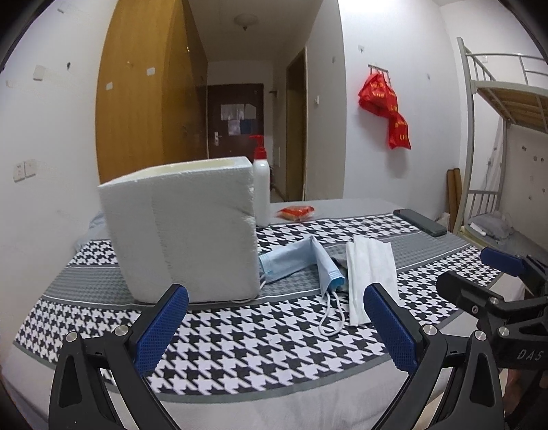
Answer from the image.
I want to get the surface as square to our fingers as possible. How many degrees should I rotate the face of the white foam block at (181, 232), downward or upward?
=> Turn it upward by 7 deg.
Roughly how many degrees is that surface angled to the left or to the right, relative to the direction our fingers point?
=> To the right by 11 deg.
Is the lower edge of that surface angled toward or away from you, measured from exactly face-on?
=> Away from me.
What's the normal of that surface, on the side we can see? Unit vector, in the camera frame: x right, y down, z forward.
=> (0.19, 0.34, -0.92)
